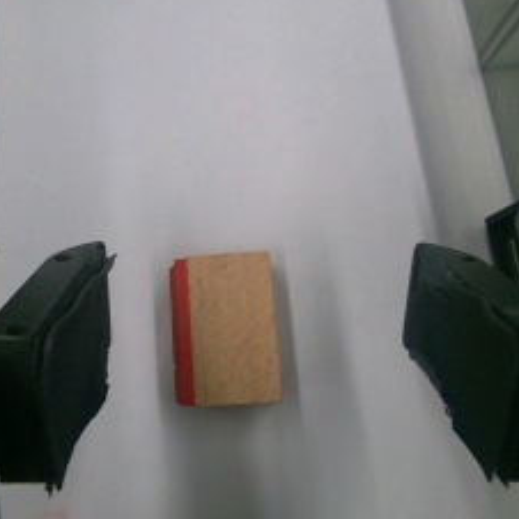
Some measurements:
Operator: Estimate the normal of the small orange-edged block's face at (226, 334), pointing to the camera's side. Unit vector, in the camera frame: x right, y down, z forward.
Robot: (0.00, -0.16, -0.99)
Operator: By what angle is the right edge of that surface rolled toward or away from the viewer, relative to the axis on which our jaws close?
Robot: 5 deg toward the viewer
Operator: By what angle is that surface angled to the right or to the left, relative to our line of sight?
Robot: 4 deg to the left
